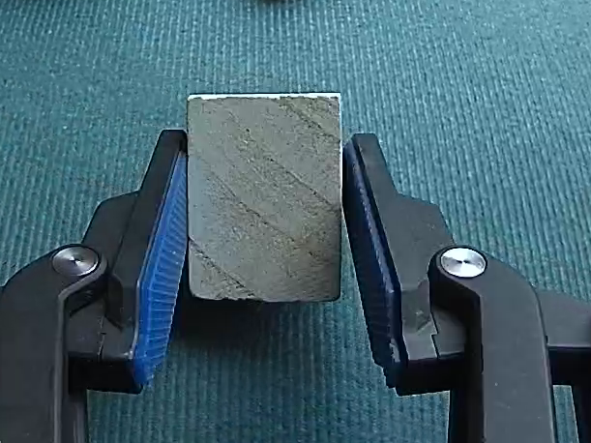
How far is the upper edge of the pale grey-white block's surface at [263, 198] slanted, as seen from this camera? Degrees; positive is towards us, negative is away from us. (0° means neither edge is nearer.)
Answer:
6
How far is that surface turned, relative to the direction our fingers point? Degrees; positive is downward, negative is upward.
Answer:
-29
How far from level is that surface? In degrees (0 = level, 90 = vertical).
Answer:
28°
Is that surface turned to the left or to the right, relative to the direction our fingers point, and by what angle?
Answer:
5° to the left
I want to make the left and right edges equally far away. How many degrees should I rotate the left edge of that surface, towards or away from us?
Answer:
turn it 4° towards us
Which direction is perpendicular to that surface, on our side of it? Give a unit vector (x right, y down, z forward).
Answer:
[-0.01, 0.14, -0.99]
